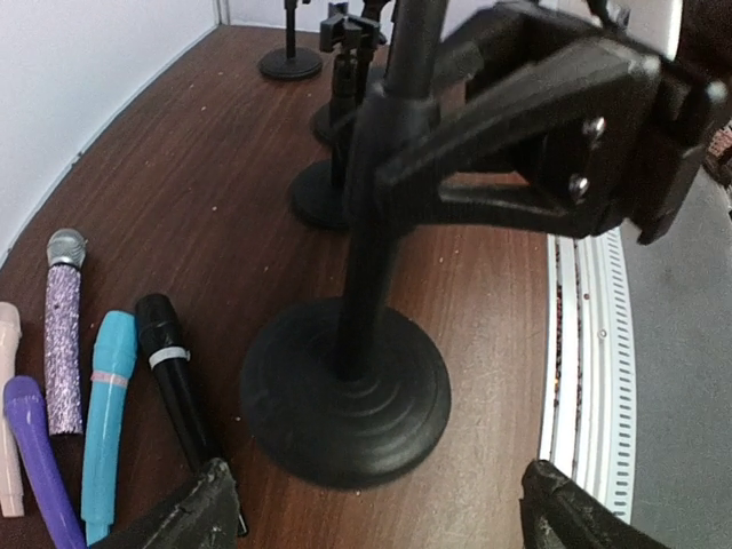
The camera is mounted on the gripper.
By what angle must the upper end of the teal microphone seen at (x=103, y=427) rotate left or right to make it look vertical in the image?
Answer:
Turn it left by 6 deg
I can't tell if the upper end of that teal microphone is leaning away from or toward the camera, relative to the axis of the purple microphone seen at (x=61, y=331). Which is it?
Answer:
Toward
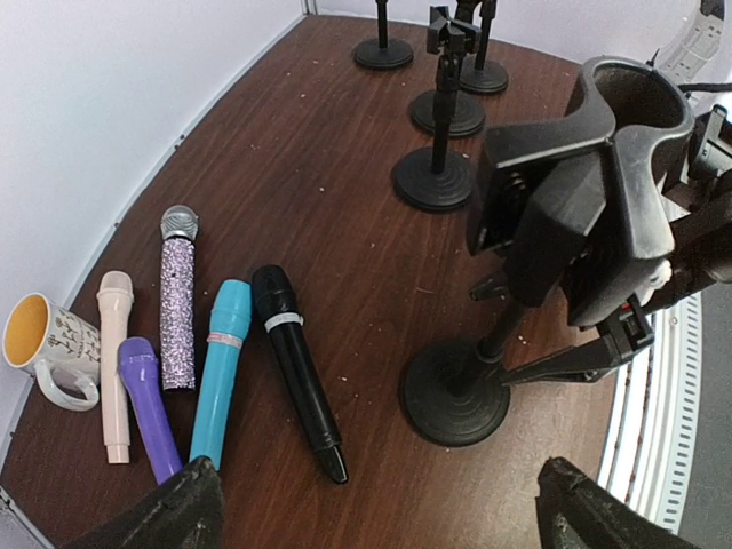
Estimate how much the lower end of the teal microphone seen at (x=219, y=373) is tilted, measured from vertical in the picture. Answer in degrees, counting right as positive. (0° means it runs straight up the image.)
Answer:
-10
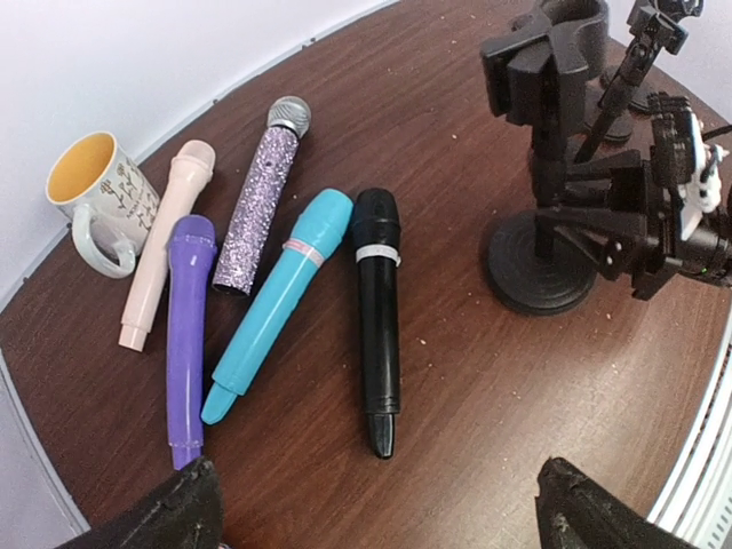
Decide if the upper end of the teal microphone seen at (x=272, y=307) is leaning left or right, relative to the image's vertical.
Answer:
Right
